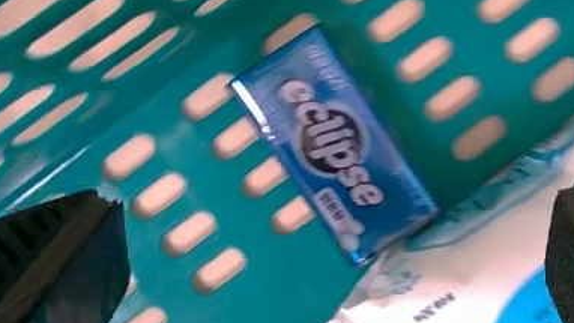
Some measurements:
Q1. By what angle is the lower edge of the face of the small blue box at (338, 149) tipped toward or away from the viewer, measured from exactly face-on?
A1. 5° away

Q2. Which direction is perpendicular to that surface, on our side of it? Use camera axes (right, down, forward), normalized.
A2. (-0.09, 0.10, -0.99)

